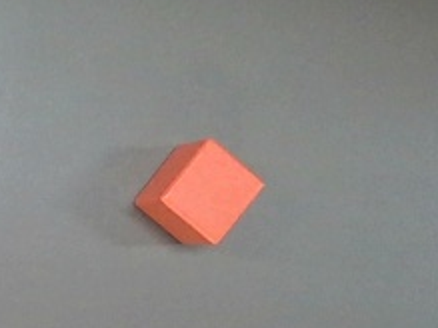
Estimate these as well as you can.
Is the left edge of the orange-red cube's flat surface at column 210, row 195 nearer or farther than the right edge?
Nearer
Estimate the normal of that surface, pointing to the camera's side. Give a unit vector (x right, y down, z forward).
(0.43, -0.06, -0.90)
